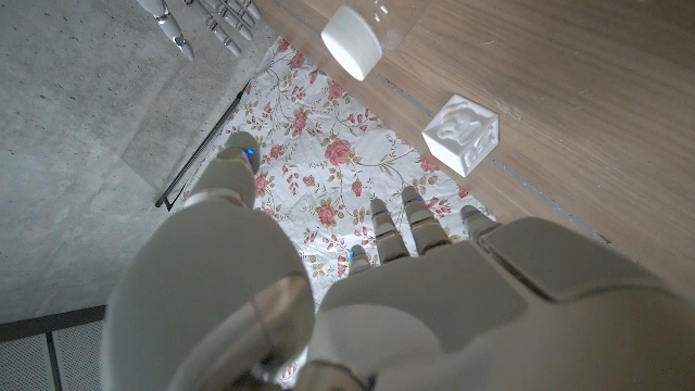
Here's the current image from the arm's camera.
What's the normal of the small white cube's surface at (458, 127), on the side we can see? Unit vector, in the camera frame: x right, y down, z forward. x=-0.49, y=-0.32, z=-0.81
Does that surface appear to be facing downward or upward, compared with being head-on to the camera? up
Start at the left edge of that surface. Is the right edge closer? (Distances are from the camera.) yes
